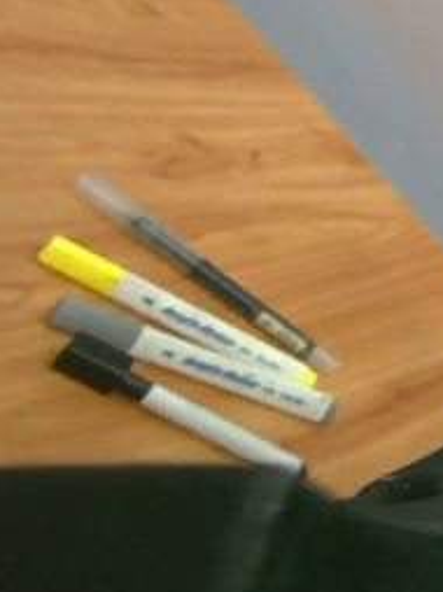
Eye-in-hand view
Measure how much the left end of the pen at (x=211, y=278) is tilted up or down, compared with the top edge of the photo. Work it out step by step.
Ends: left (x=79, y=179); right (x=332, y=369)
Result: 37 degrees up

